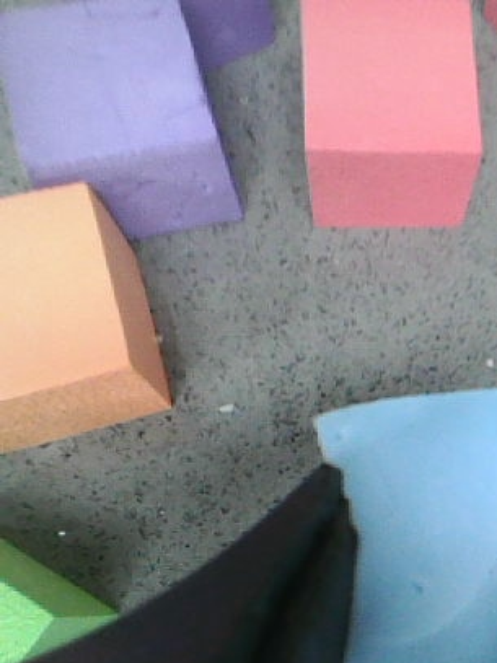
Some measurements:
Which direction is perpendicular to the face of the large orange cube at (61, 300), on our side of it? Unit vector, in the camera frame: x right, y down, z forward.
(-0.12, -0.28, -0.95)
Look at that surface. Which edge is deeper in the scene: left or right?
left
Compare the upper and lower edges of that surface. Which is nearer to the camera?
lower
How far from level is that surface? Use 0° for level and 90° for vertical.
2 degrees
